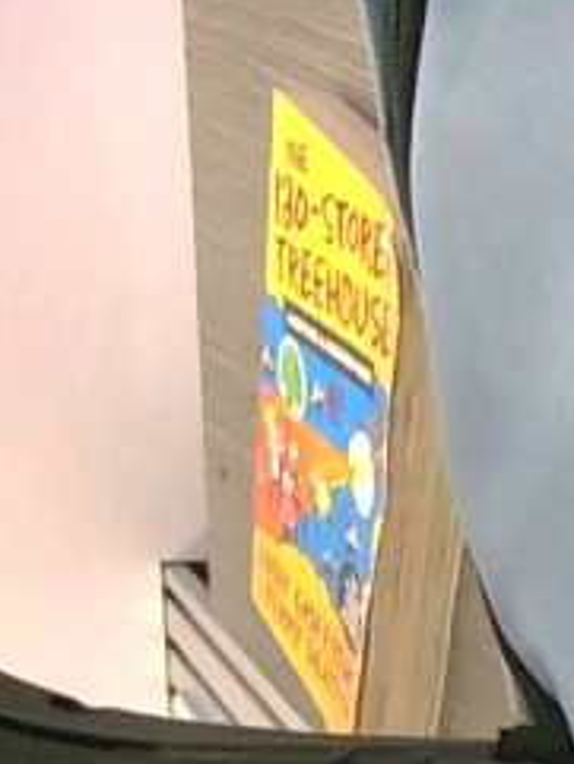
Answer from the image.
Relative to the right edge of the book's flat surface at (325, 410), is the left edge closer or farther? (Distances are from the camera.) Farther.
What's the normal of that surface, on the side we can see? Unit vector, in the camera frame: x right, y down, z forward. [-0.96, 0.02, -0.28]
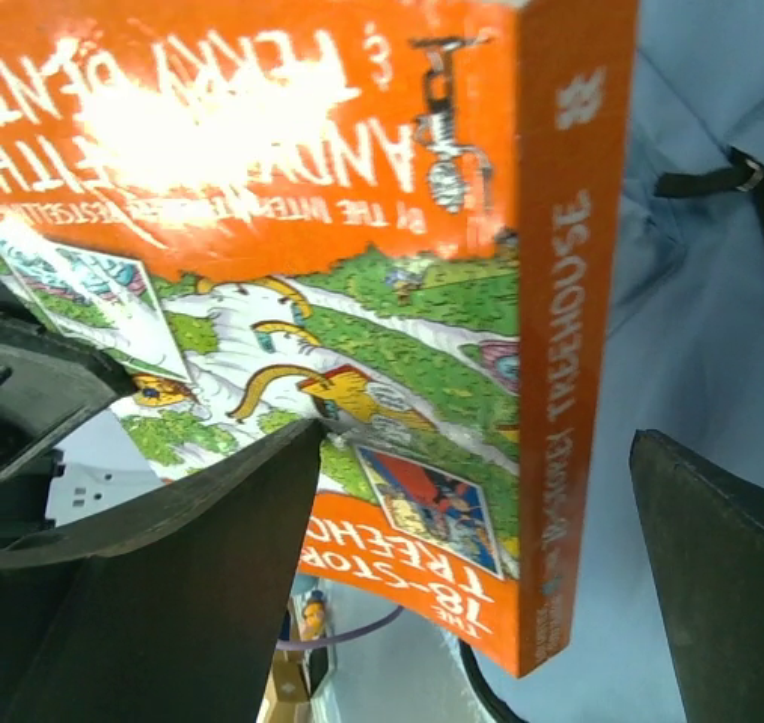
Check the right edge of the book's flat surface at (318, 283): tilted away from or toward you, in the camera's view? Toward.
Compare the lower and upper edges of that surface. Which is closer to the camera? Upper.
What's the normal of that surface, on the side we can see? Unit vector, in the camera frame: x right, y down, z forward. [-0.45, 0.65, -0.61]
